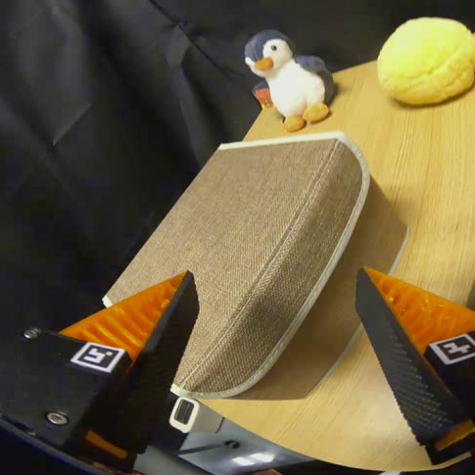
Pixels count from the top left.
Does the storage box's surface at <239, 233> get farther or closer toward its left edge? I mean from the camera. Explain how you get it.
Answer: Normal (right, down, forward): [-0.65, -0.47, -0.60]
Result: farther
